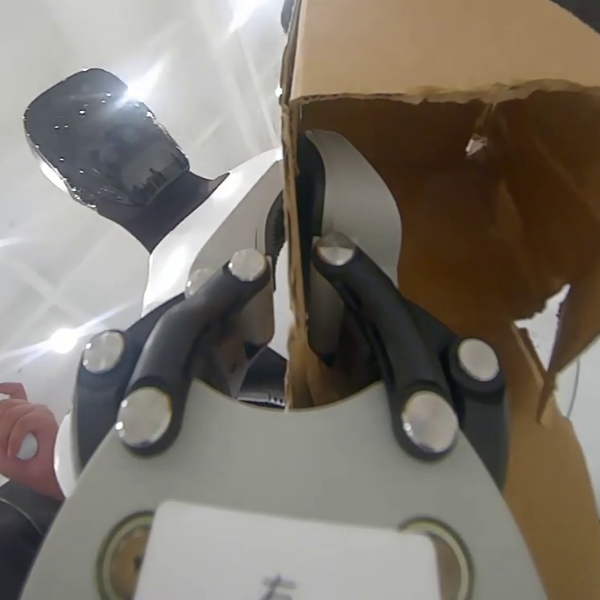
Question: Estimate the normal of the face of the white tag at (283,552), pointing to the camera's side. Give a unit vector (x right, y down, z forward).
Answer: [0.04, -0.41, -0.91]

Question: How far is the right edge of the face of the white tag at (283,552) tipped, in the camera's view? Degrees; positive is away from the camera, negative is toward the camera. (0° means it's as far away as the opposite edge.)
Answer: 0

